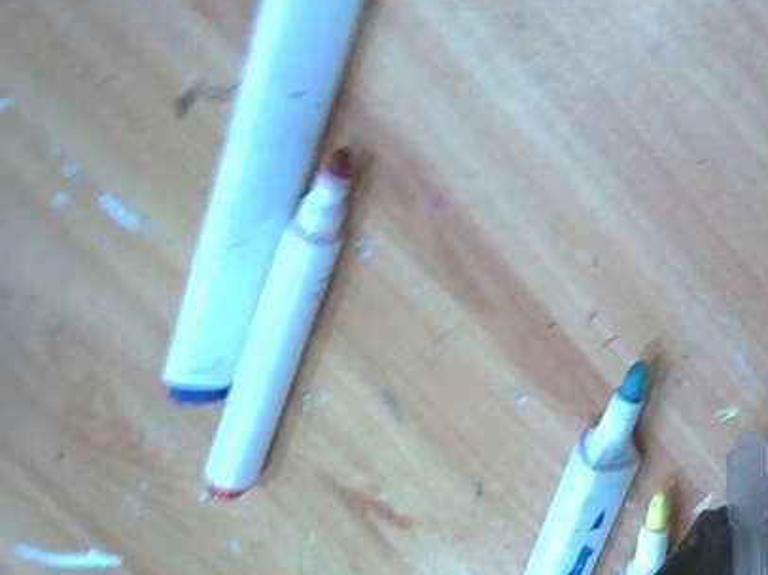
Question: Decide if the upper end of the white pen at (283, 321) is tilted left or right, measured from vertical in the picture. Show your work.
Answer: Ends: upper (344, 148); lower (221, 499)
Result: right

